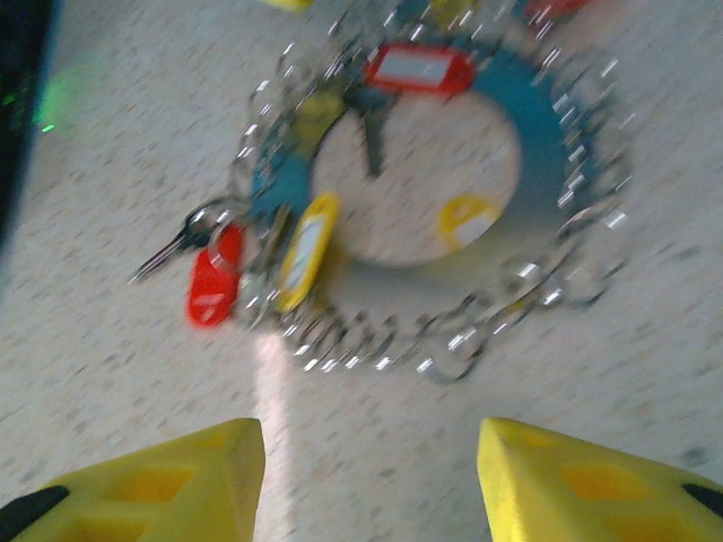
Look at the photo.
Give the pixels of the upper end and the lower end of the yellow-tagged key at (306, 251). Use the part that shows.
(328, 191) and (285, 311)

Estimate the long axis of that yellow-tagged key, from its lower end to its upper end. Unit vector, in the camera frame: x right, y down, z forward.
[0.30, -0.93, 0.23]

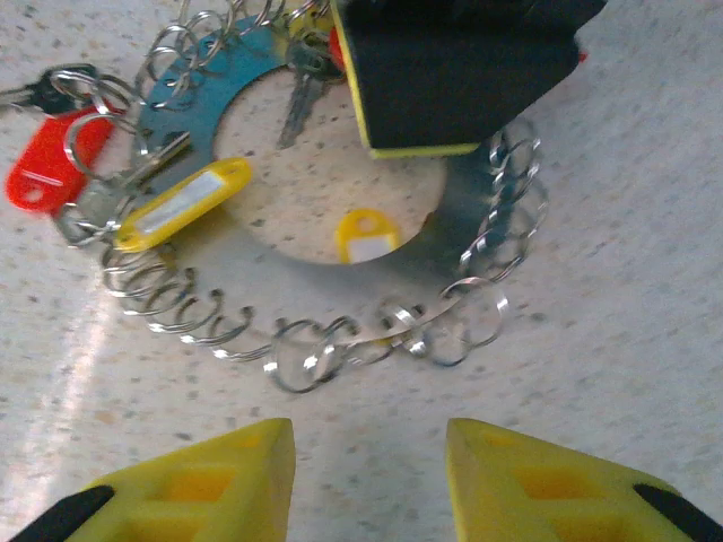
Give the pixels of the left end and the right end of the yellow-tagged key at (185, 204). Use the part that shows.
(117, 250) and (248, 161)

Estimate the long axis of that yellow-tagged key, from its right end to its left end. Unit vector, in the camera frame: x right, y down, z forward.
[-0.76, 0.61, -0.24]

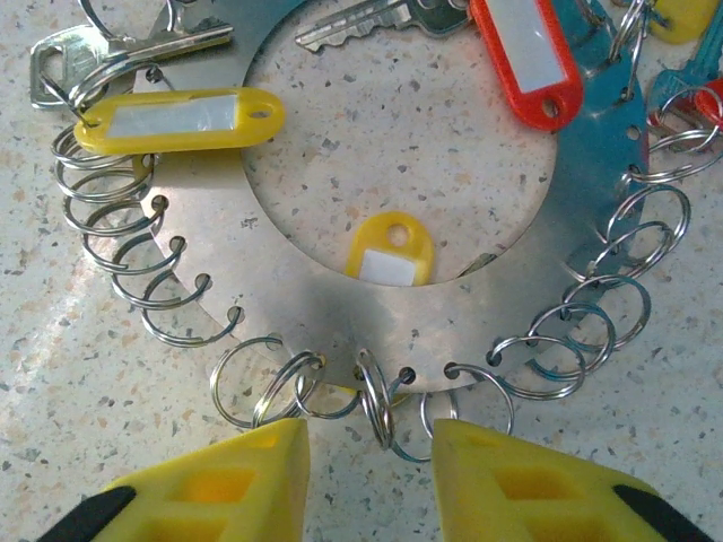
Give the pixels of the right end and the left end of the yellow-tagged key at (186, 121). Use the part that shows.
(284, 113) and (73, 130)

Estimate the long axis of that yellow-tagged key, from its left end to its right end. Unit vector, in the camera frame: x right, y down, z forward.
[0.99, -0.11, 0.12]

